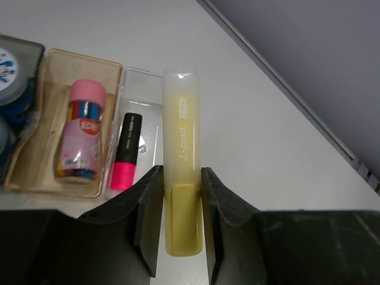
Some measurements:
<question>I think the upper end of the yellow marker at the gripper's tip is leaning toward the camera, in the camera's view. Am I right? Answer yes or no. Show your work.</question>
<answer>Ends: upper (180, 67); lower (183, 255)
Axis, lower to upper (right, down, forward): (-0.02, -0.98, 0.20)
Result: no</answer>
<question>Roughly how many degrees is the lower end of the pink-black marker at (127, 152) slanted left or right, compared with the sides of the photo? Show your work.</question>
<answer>Ends: lower (120, 191); upper (133, 113)
Result: left by 10 degrees</answer>
